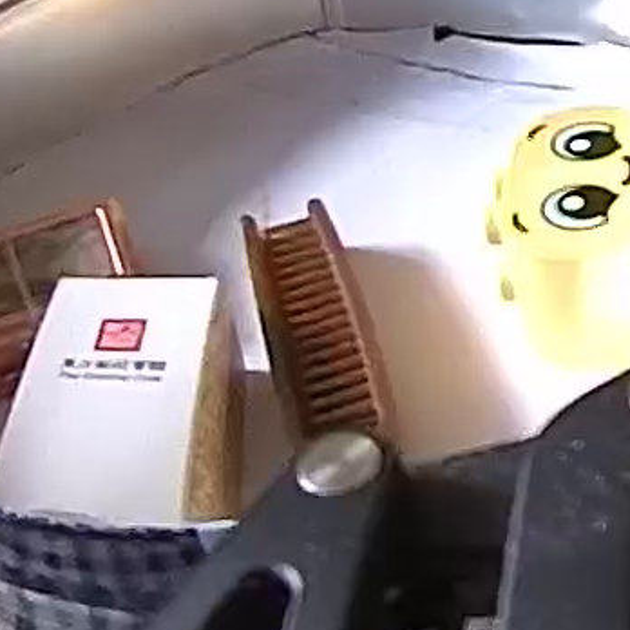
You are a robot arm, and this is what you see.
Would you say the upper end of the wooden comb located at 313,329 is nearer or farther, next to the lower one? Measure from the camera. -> Farther
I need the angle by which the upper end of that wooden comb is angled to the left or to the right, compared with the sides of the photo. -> 16 degrees left
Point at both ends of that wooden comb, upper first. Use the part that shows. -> 281,208 and 351,447
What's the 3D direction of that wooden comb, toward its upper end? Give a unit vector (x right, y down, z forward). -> x=-0.15, y=-0.57, z=0.81
